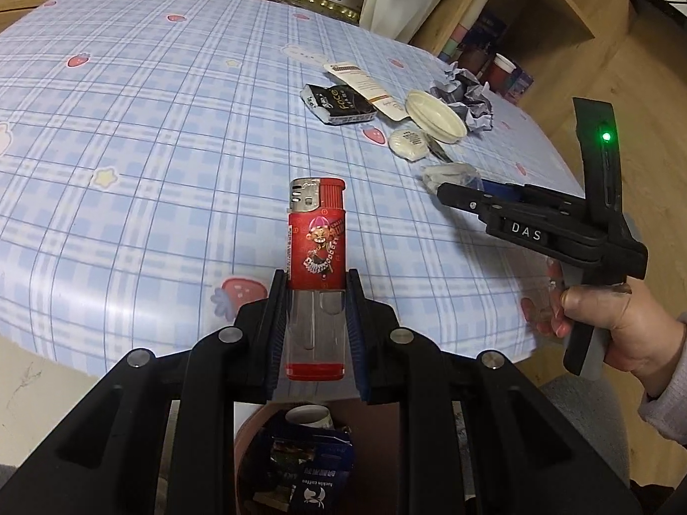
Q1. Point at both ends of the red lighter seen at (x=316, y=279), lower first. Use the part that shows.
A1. (x=315, y=380) and (x=317, y=177)

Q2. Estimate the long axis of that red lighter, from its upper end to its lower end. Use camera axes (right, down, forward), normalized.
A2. (0.00, 1.00, -0.06)

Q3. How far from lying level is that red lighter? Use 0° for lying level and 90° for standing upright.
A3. 24 deg

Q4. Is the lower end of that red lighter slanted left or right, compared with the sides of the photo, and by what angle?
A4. 1 deg left

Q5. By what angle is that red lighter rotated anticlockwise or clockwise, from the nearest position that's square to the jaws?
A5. 1 deg clockwise

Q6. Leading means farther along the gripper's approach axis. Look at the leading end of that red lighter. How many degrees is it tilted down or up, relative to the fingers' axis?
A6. 60 deg up

